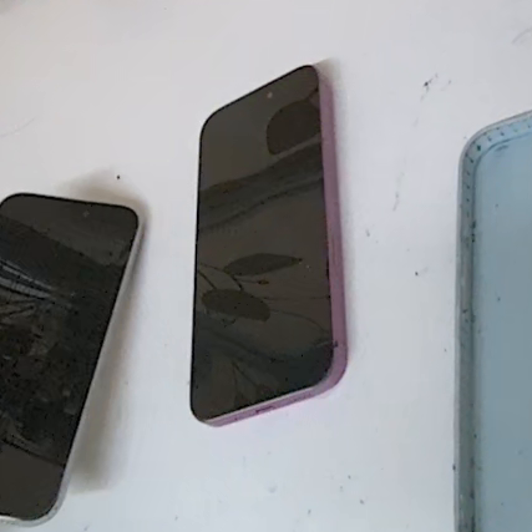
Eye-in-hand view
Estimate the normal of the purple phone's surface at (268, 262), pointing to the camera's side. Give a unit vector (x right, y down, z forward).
x=-0.60, y=-0.38, z=-0.71
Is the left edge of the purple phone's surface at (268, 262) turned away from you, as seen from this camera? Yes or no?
Yes.
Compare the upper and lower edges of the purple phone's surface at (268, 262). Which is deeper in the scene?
The upper edge.
